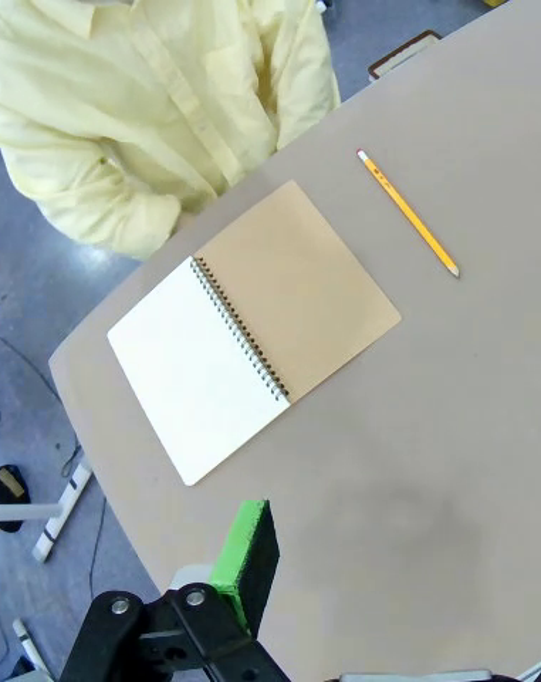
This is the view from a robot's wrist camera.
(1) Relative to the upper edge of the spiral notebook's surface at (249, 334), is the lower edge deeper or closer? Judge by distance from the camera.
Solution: closer
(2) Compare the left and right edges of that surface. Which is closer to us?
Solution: right
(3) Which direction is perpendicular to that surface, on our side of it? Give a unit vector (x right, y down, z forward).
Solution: x=-0.37, y=-0.20, z=-0.91
